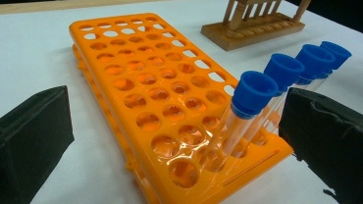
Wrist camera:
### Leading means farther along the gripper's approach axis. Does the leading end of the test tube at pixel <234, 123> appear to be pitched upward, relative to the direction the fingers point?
Nope.

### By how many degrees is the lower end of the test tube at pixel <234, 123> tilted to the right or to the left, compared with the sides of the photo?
To the left by 31°.

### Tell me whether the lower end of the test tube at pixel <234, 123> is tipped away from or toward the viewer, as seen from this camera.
Away from the viewer.

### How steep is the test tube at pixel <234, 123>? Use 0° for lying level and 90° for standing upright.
84°.

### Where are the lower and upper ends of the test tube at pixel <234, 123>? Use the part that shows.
<206, 170> and <263, 74>

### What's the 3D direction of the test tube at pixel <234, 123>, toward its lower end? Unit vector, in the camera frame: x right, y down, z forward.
[-0.16, 0.64, 0.75]

